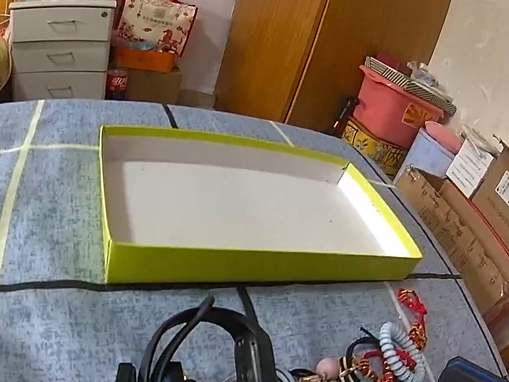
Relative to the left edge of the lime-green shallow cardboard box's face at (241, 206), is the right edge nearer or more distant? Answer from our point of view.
more distant
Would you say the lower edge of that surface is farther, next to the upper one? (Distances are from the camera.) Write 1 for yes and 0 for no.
0
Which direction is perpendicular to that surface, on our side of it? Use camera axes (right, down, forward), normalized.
[0.35, -0.79, -0.50]
